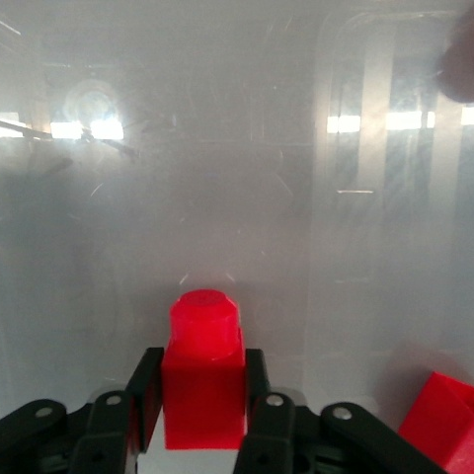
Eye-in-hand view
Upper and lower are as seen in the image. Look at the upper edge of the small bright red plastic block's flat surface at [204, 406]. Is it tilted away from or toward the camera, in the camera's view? Toward the camera
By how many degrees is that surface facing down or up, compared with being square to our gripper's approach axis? Down by 3°
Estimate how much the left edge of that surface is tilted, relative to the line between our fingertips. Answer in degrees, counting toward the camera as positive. -1
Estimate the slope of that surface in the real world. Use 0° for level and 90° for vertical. 5°
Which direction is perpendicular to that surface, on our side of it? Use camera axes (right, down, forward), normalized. x=0.01, y=0.12, z=-0.99
